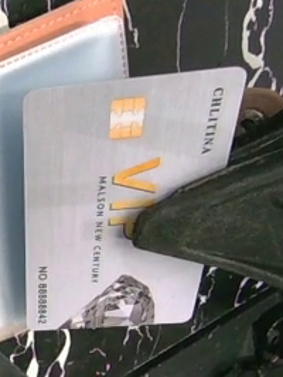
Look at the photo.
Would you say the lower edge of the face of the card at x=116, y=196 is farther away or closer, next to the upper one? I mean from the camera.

farther away

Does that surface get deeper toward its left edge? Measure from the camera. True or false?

false

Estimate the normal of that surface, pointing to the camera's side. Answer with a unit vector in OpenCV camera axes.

(0.30, 0.47, -0.83)

